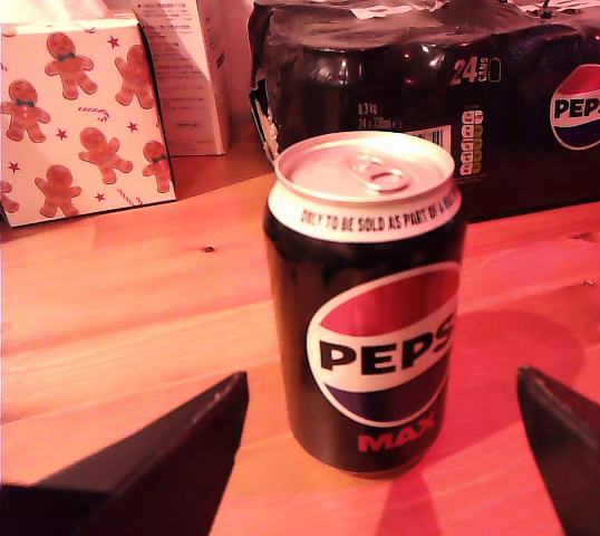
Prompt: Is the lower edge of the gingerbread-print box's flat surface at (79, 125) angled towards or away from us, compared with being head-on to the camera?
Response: Away from us.

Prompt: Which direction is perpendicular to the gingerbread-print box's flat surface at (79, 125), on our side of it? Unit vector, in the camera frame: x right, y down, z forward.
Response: (0.30, 0.50, -0.81)

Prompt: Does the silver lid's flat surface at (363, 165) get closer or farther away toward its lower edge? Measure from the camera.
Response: Closer.

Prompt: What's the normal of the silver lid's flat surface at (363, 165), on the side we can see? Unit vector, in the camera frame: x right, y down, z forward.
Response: (-0.05, -0.79, -0.61)

